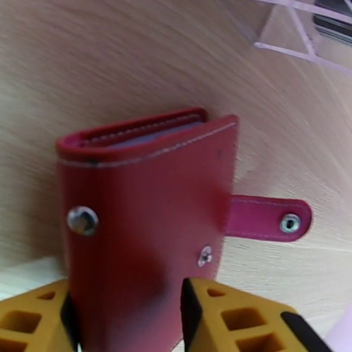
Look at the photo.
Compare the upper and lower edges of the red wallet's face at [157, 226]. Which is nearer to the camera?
upper

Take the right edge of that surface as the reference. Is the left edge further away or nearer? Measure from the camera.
nearer

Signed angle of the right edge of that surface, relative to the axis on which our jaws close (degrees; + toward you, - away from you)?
-48

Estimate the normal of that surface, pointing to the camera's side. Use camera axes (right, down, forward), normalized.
(0.83, 0.22, -0.51)

